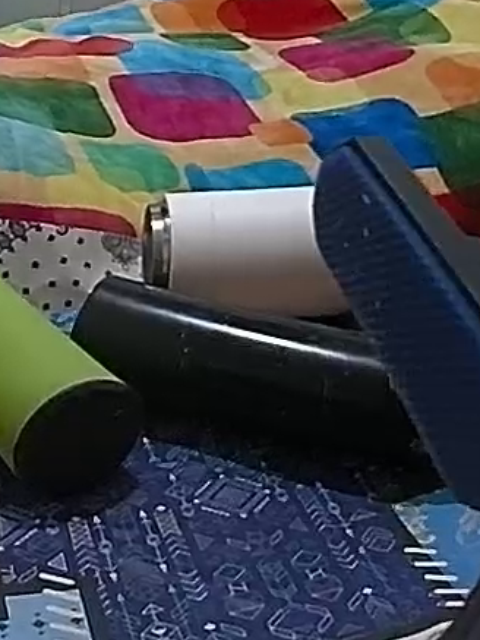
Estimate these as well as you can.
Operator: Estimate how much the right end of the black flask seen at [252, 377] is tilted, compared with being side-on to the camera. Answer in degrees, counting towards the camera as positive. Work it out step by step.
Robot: Ends: right [428, 427]; left [77, 315]
Axis, left to right (right, down, forward): x=0.91, y=0.32, z=-0.25
Result: 13
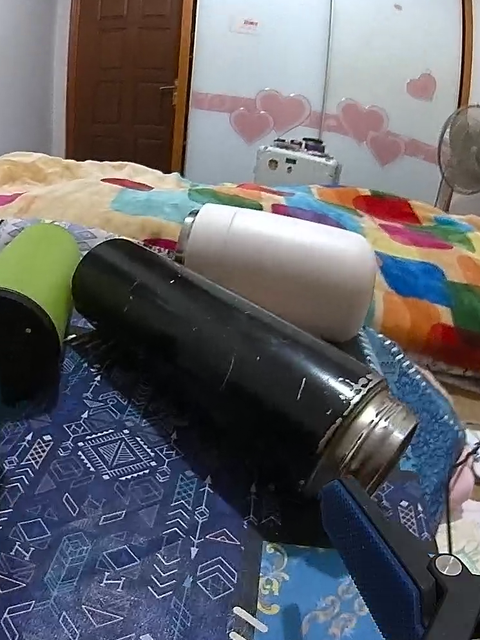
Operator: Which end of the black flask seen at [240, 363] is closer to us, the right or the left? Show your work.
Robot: Ends: right [393, 470]; left [79, 262]
Axis, left to right (right, down, forward): x=0.72, y=0.40, z=-0.56
Result: right
